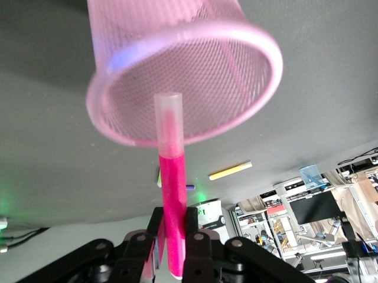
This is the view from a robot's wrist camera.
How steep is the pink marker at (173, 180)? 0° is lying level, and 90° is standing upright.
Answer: 53 degrees
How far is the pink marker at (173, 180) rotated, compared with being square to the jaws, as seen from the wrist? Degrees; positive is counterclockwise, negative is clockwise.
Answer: 1
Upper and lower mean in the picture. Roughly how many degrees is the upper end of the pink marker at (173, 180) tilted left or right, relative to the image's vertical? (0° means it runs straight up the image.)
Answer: 3 degrees left
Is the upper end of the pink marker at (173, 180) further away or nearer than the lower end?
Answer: Nearer
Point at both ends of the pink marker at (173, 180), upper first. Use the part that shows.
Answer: (168, 92) and (179, 279)
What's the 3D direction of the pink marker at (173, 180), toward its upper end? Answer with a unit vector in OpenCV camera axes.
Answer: x=-0.04, y=-0.98, z=-0.20
